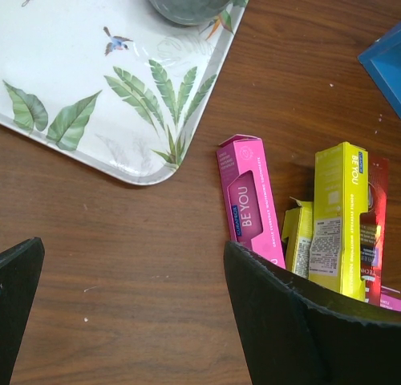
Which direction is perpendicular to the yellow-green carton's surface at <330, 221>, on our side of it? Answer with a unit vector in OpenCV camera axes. x=-0.88, y=-0.27, z=-0.40
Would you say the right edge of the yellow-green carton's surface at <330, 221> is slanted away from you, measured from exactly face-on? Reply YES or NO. NO
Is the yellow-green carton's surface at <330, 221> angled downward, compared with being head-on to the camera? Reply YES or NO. NO
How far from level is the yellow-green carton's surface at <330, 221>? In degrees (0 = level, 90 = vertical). 88°
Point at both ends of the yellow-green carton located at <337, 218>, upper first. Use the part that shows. <344, 142> and <330, 294>
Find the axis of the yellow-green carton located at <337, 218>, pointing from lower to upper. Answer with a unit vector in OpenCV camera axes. x=0.19, y=-0.94, z=0.29
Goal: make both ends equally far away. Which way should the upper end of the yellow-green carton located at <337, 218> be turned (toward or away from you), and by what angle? turn it 17° toward me
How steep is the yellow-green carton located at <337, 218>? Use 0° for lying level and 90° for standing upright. 4°
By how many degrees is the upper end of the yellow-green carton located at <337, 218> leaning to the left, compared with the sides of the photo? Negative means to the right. -5
